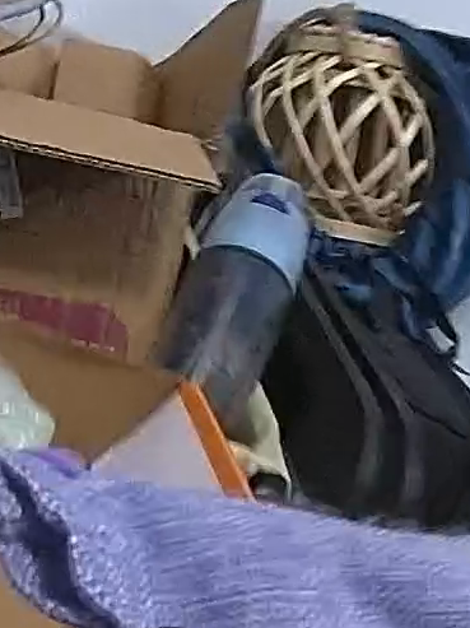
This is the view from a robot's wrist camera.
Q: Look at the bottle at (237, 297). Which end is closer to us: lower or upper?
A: lower
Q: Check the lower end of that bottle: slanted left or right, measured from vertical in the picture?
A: left
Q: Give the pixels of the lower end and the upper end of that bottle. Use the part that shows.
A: (198, 421) and (275, 173)
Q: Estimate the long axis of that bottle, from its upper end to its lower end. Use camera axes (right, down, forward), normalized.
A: x=-0.27, y=0.85, z=-0.46
